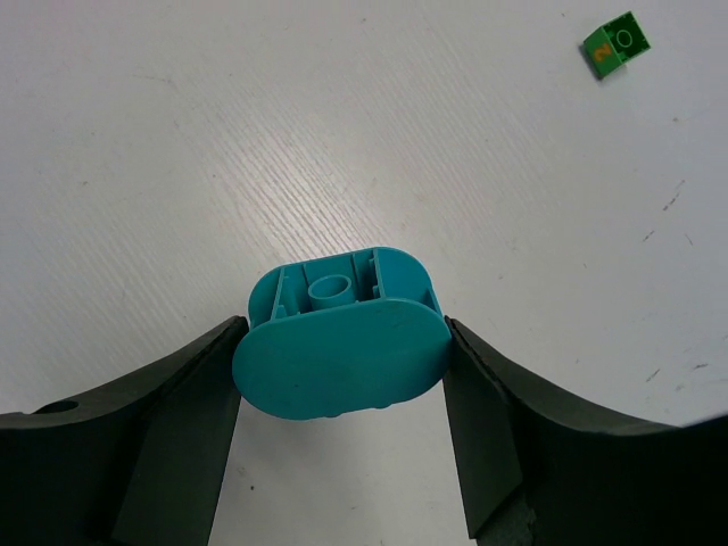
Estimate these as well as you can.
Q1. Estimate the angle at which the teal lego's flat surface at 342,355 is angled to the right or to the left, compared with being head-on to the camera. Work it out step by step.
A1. Normal (right, down, forward): [0.08, 0.50, -0.86]
Result: 3 degrees right.

